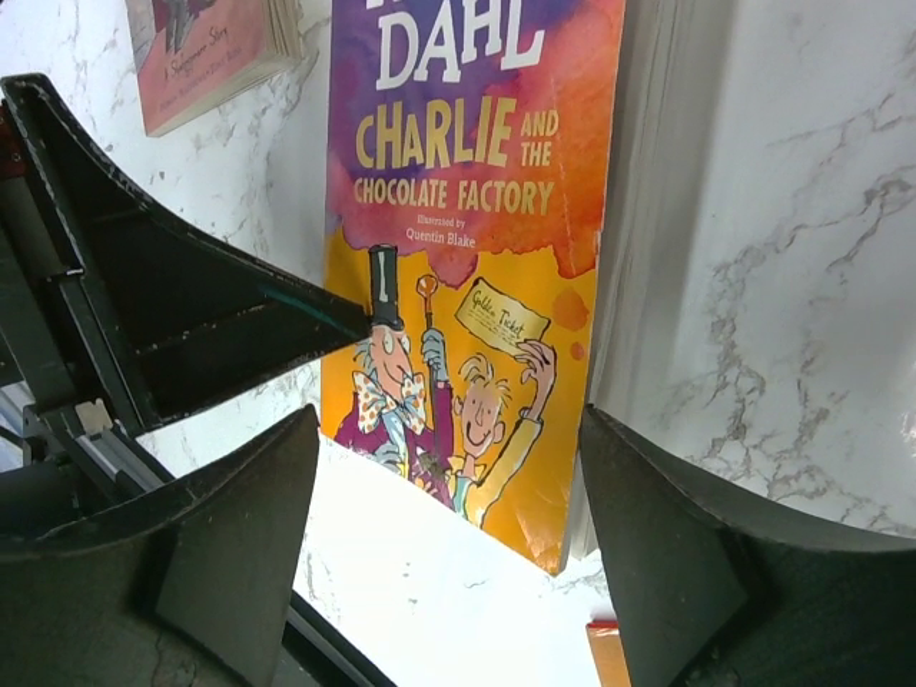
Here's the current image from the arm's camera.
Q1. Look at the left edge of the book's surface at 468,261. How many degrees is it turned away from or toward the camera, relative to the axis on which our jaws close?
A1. 45 deg away from the camera

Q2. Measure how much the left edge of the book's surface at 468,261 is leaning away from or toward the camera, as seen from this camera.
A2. 43 deg away from the camera

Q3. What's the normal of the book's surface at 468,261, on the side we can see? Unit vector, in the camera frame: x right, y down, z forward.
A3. [-0.70, 0.11, -0.71]

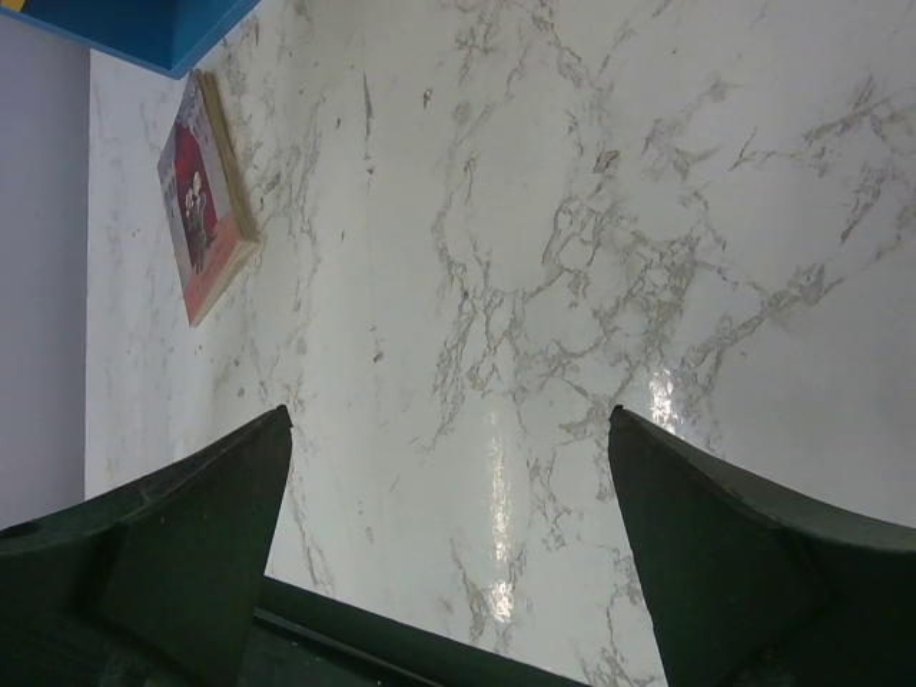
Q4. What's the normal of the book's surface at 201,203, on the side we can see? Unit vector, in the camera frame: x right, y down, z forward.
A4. [-0.71, 0.00, -0.70]

